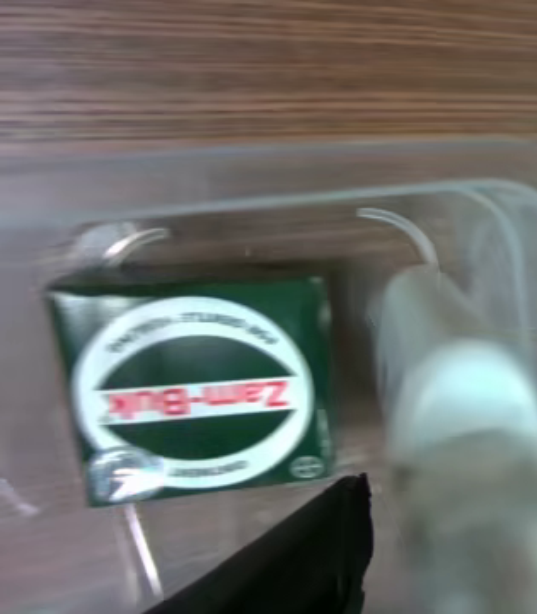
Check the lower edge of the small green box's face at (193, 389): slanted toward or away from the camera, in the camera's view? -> away
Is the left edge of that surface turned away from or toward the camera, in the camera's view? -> away
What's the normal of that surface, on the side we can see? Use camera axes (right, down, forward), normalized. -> [-0.15, 0.24, -0.96]
